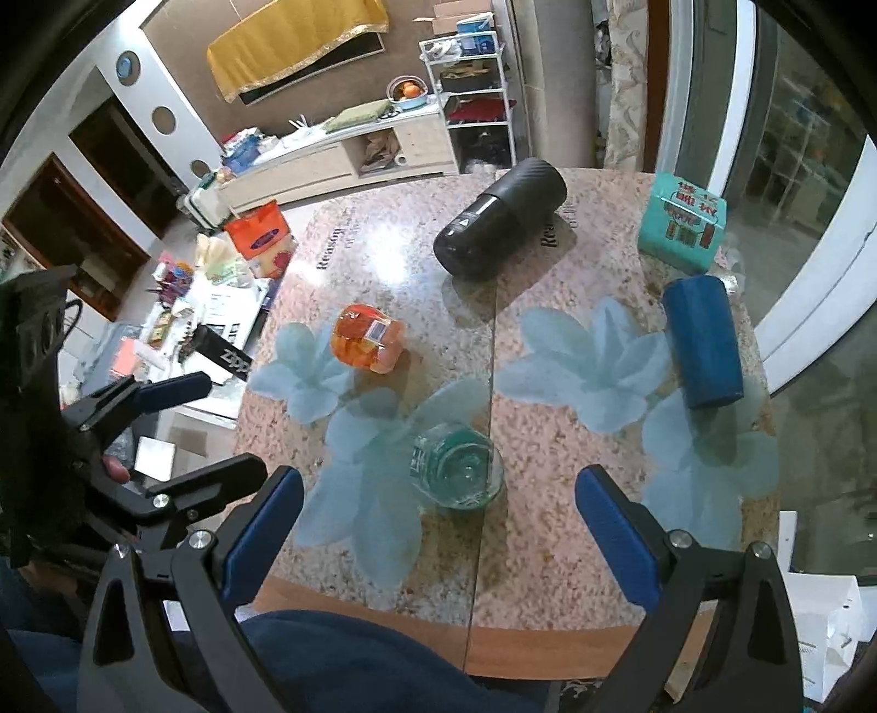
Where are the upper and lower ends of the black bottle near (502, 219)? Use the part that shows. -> (555, 167) and (450, 274)
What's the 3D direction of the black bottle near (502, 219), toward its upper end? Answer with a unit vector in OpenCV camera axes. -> [0.66, -0.75, 0.04]
